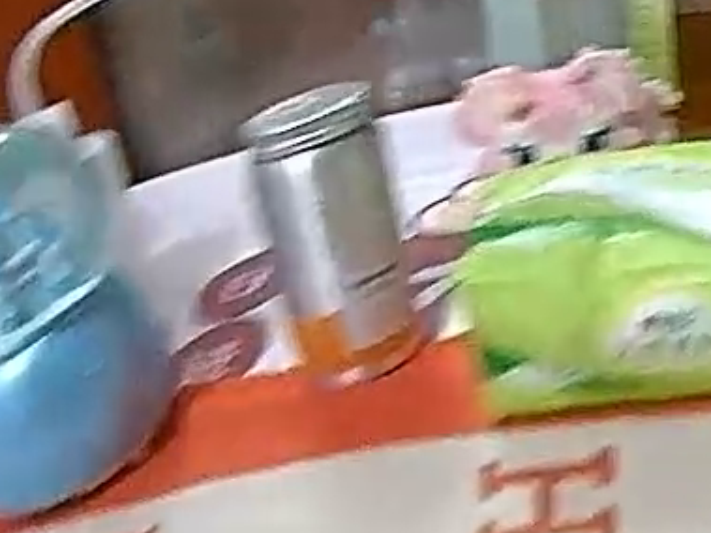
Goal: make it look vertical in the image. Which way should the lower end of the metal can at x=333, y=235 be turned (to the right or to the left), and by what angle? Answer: turn it left by 12°
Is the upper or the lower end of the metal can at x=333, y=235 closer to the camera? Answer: upper
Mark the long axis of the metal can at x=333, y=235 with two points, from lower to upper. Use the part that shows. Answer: x=366, y=378 and x=306, y=91
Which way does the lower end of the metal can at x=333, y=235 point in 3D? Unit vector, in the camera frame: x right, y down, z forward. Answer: x=0.25, y=0.93, z=0.27
